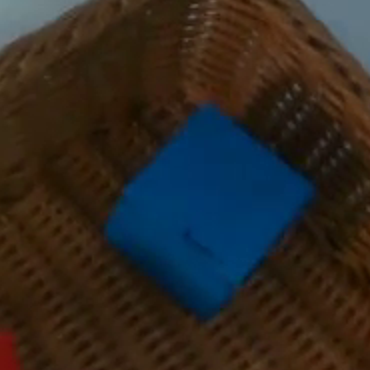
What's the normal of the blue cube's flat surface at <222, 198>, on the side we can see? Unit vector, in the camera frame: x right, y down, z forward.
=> (0.22, -0.35, -0.91)
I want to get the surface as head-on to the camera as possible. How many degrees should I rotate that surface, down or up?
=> turn it 20 deg down
